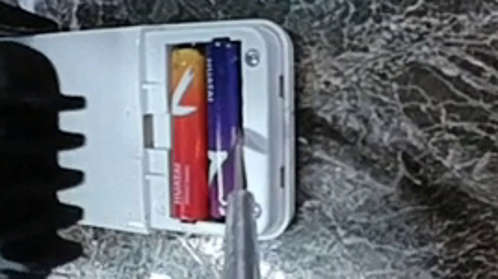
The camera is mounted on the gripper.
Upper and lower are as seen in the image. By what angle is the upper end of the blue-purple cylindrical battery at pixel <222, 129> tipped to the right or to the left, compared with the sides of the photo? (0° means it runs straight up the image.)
1 deg to the right.
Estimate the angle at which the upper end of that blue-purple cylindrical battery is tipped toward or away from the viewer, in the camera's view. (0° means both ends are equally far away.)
6 deg toward the viewer.
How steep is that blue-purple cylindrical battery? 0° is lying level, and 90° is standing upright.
3 deg.
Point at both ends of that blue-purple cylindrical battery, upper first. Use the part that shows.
<224, 39> and <221, 218>
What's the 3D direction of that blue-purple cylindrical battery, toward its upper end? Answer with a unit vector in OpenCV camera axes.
x=0.03, y=-0.99, z=-0.12
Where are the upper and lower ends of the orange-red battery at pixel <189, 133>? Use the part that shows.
<188, 47> and <190, 220>
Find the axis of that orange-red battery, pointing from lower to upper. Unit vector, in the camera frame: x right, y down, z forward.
x=0.00, y=-0.99, z=-0.11
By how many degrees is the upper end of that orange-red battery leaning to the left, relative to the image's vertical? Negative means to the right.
1
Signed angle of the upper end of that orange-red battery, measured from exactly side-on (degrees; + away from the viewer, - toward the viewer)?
-6
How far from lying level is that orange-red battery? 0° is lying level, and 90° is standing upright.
3 deg.
